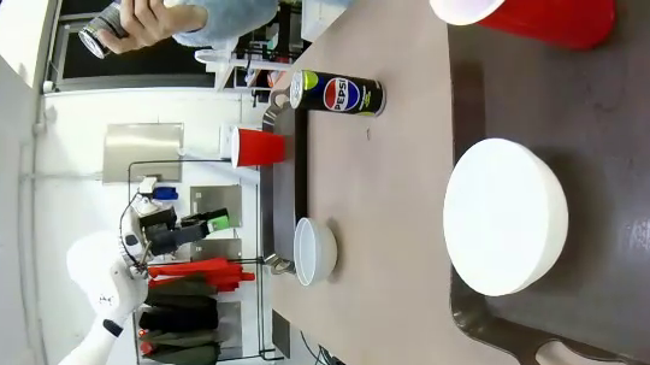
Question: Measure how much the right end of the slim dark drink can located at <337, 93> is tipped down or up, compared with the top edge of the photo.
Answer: 7° down.

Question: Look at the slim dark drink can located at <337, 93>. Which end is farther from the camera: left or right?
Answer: The right end.

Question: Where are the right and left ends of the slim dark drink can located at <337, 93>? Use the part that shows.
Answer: <384, 100> and <290, 87>

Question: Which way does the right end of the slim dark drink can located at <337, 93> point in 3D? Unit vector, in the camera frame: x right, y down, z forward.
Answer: [0.94, 0.05, 0.35]

